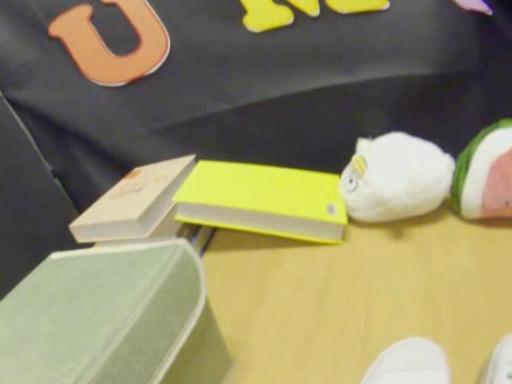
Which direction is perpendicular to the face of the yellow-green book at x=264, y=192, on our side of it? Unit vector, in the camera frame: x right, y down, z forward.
(0.05, -0.87, -0.48)

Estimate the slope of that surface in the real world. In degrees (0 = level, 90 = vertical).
20°.

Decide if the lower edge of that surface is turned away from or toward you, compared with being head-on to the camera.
Toward me.

